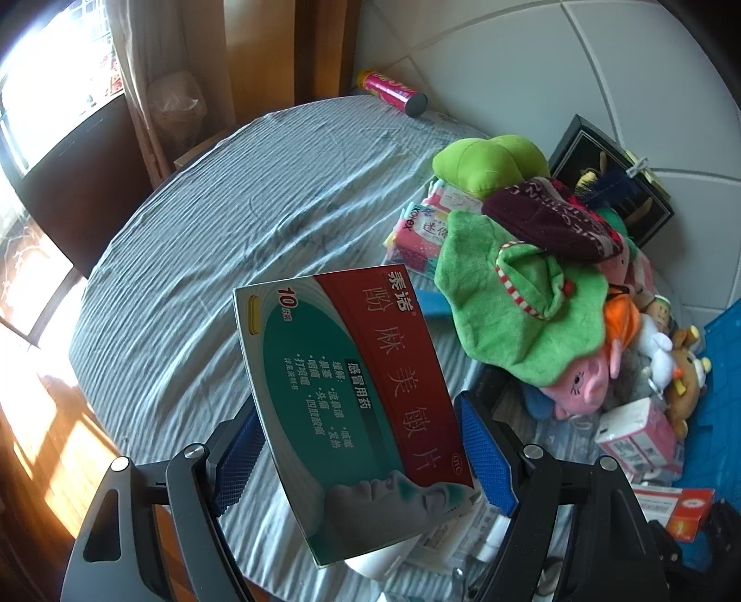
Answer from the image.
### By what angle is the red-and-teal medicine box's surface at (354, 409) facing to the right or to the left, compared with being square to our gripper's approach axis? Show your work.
Normal (right, down, forward): x=0.30, y=-0.41, z=-0.86
Fingers: x=-0.03, y=-0.21, z=0.98
Result: To the right by 20 degrees.

